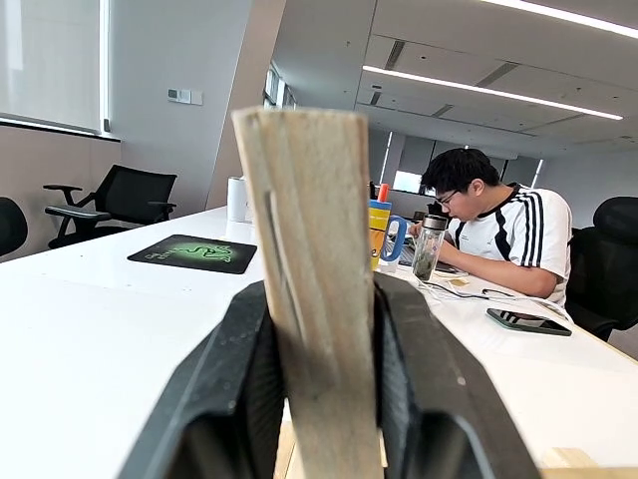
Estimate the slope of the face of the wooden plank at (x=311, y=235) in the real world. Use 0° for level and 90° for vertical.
86 degrees
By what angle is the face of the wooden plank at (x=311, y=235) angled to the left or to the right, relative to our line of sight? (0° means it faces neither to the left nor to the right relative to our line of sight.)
4 degrees to the left
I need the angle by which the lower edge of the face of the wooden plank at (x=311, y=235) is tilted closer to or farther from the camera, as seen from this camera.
6 degrees farther from the camera
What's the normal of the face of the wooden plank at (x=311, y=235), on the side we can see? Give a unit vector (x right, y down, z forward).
(-0.04, 0.13, -0.99)
